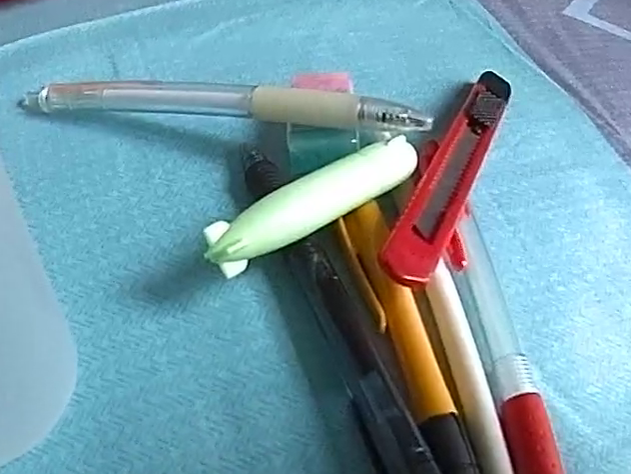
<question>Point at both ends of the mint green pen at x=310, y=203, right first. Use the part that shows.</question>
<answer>x=414, y=149 and x=206, y=260</answer>
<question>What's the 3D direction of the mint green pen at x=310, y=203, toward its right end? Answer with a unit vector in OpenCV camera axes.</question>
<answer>x=0.74, y=-0.44, z=0.51</answer>
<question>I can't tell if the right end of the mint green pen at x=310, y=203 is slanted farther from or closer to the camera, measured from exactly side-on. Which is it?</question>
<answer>farther</answer>
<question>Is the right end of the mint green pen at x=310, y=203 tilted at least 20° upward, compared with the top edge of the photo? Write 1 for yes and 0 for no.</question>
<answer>1</answer>
